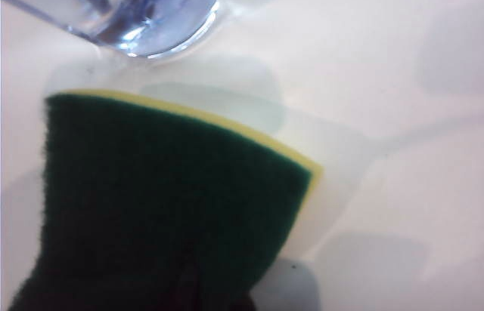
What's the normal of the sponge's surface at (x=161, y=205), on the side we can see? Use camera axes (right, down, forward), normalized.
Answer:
x=-0.24, y=-0.06, z=-0.97
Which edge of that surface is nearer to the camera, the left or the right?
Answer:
right
